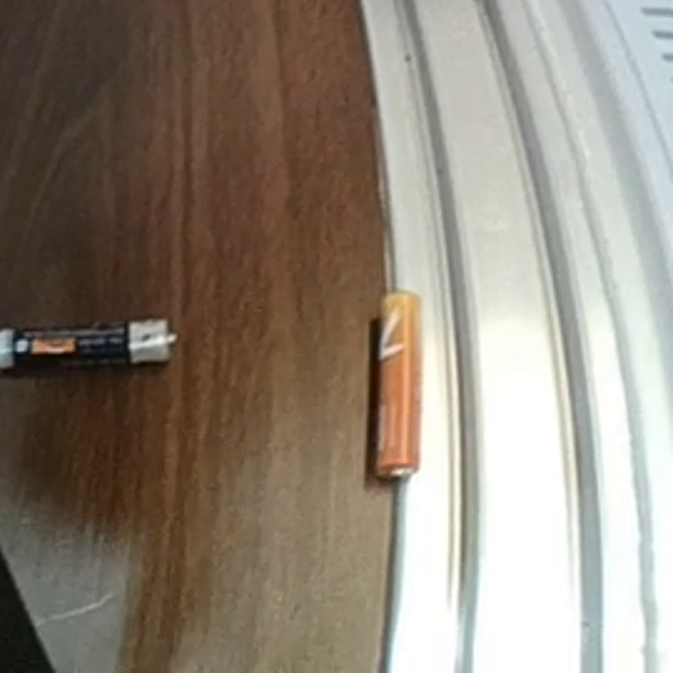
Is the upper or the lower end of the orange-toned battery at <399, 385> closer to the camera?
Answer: Lower
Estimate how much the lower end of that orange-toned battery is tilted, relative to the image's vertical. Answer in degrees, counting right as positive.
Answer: -2
